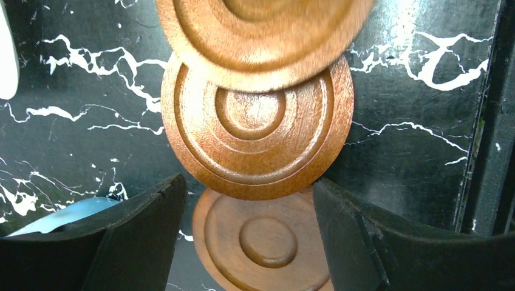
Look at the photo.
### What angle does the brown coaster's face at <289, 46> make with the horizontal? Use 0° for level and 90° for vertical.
13 deg.

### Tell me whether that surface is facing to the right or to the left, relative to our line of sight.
Left.

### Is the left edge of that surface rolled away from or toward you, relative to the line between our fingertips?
Away.

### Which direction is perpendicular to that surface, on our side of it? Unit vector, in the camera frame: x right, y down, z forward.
[-0.28, 0.04, -0.96]

